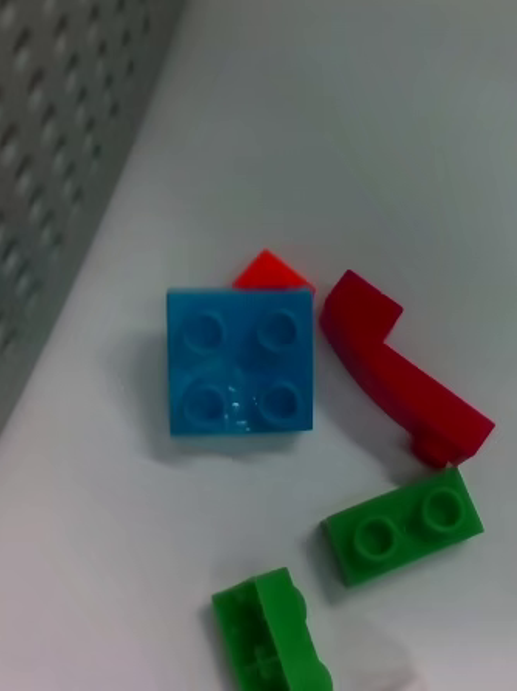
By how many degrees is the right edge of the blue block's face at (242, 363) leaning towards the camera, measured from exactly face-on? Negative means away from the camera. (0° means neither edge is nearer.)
-3

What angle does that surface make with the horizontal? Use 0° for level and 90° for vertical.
20°.

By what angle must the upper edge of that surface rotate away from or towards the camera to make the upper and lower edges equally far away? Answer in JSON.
{"turn": "away", "degrees": 5}

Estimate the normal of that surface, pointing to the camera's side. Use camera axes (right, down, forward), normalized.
x=0.06, y=0.07, z=-1.00

